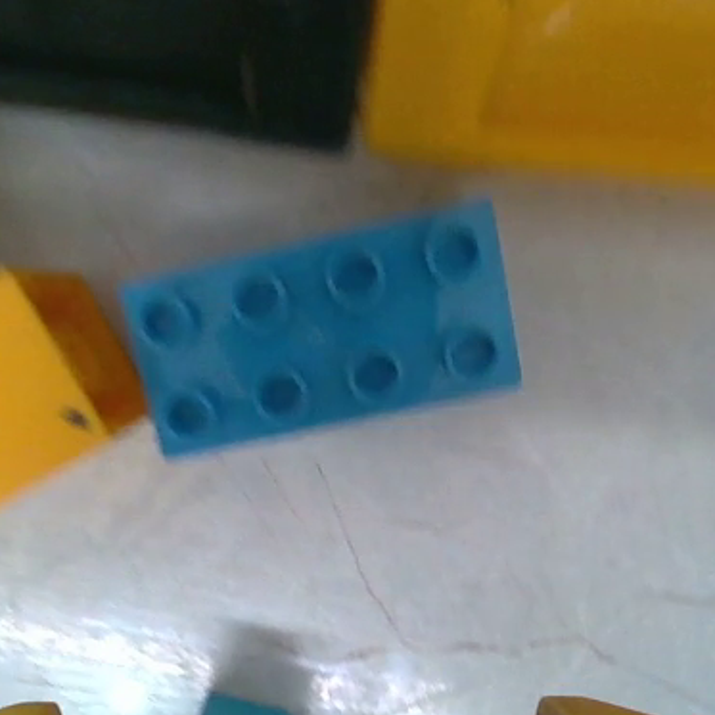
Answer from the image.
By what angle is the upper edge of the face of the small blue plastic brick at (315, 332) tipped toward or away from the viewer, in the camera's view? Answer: toward the viewer by 4°
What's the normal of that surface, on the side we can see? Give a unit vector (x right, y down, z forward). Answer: (0.03, 0.10, -0.99)
